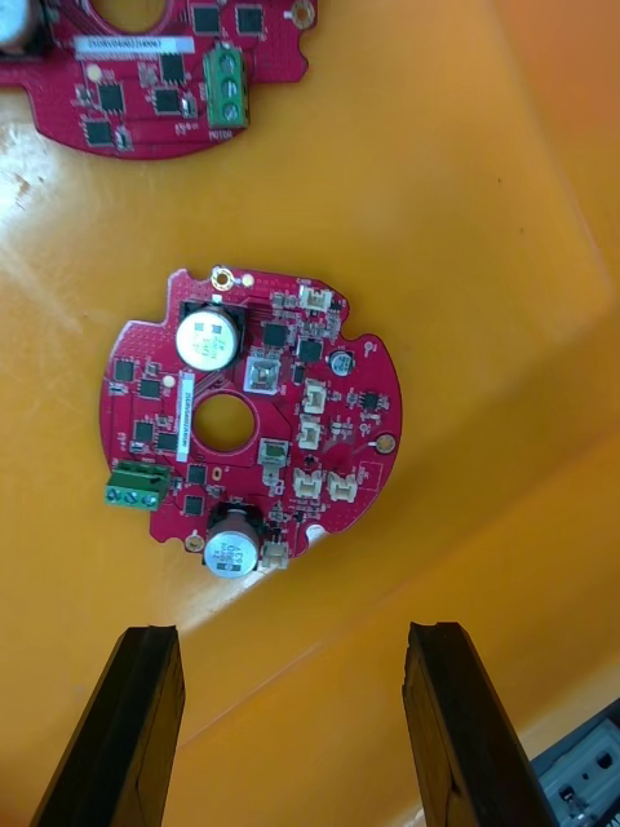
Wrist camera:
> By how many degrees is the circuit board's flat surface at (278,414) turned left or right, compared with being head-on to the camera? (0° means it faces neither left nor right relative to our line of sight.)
0 deg
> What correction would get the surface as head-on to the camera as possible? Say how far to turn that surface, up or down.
turn it 18 deg up
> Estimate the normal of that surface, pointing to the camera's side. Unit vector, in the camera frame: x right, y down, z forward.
x=0.06, y=0.30, z=-0.95
